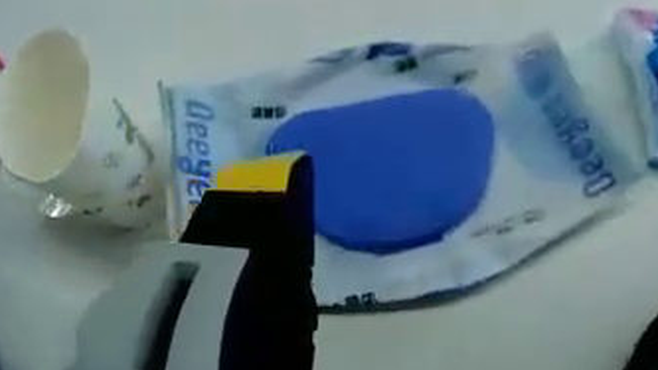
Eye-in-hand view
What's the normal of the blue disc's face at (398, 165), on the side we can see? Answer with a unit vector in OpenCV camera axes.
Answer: (-0.15, -0.31, -0.94)
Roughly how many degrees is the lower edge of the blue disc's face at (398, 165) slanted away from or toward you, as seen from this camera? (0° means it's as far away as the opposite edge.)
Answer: 21 degrees toward.
